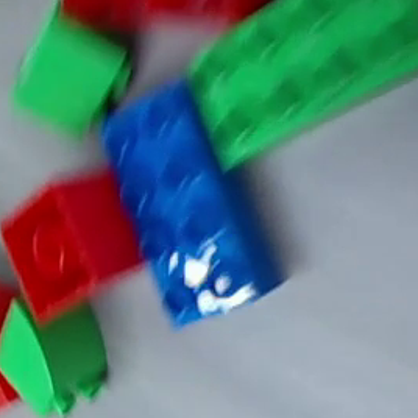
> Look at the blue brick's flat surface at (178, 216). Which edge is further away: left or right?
the left edge
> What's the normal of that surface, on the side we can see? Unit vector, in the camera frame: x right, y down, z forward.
[-0.48, 0.10, -0.87]
